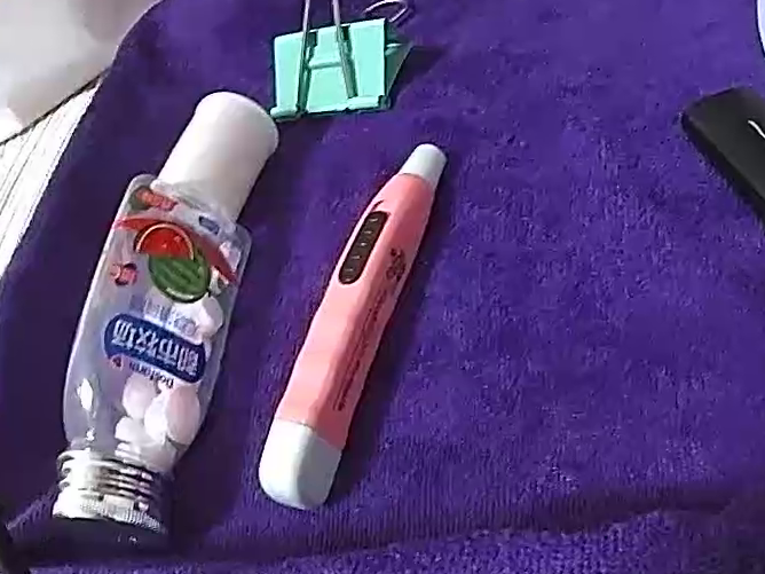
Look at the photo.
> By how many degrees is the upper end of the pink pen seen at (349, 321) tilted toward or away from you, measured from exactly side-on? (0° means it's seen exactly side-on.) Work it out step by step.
Ends: upper (433, 145); lower (287, 505)
Axis, lower to upper (right, down, forward): x=0.36, y=-0.84, z=0.41
Result: away by 22°
